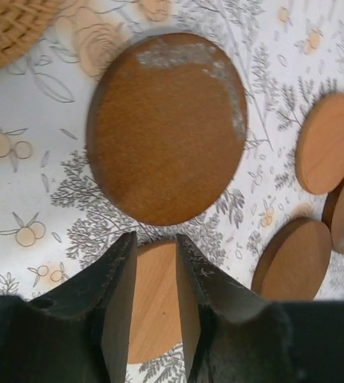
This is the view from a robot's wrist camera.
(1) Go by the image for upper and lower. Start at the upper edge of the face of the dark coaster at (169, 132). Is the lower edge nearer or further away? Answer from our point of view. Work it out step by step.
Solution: Normal (right, down, forward): [0.59, 0.27, -0.76]
Result: Further away
